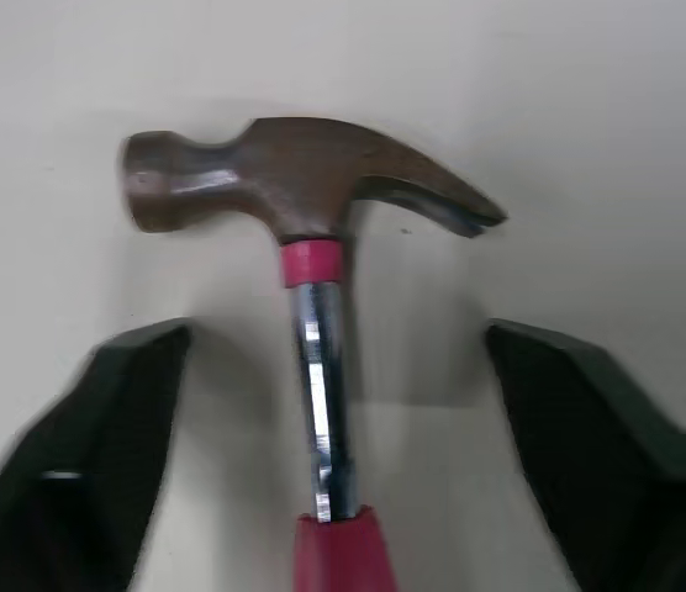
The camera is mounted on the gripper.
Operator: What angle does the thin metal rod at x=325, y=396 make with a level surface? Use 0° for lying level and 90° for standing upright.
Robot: 0°
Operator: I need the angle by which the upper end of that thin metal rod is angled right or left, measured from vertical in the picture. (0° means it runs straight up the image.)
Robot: left by 5°
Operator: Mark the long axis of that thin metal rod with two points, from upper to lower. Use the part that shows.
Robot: x=315, y=283 and x=337, y=521
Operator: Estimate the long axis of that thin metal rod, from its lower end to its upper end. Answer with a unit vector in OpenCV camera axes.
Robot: (-0.10, -0.99, 0.08)
